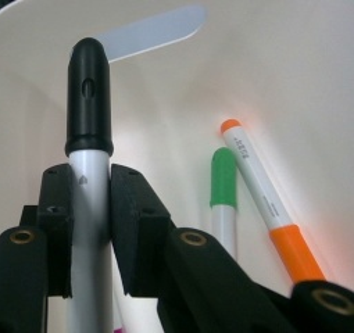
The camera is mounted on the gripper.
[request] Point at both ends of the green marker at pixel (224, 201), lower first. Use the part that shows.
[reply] (226, 258) and (221, 147)
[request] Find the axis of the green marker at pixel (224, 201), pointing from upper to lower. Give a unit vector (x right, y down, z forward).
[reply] [-0.01, 0.92, -0.39]
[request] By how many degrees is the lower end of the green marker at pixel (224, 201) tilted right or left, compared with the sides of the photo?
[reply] right by 3°
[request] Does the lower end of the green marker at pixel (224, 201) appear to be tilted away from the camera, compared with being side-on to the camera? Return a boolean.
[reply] false
